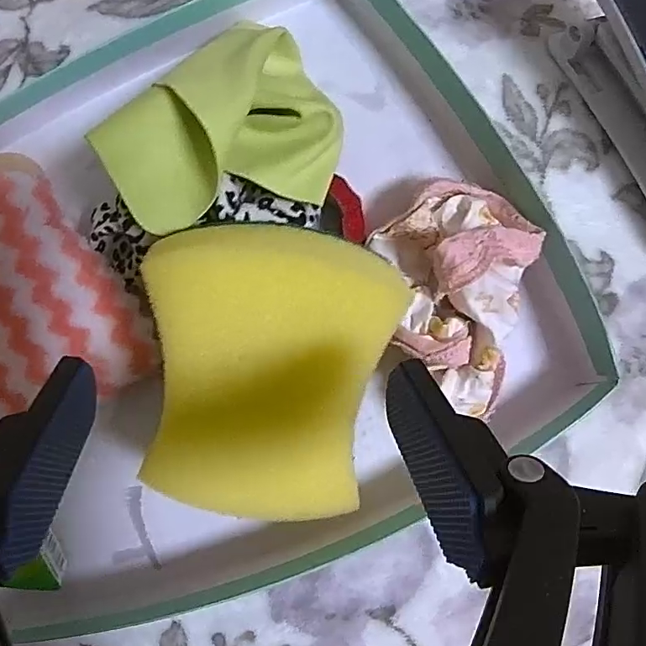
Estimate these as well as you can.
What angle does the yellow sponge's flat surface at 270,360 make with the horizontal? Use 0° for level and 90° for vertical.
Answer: 21 degrees
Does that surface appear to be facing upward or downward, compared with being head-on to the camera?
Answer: downward
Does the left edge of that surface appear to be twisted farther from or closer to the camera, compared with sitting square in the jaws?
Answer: farther from the camera
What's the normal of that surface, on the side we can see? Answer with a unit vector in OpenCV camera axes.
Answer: x=-0.03, y=0.24, z=-0.97
